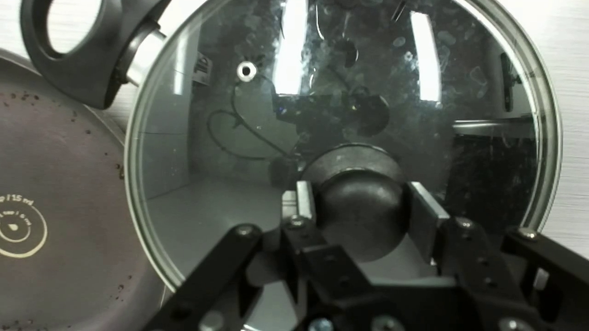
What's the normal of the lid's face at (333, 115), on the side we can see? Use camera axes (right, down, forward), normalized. x=0.01, y=0.26, z=-0.97
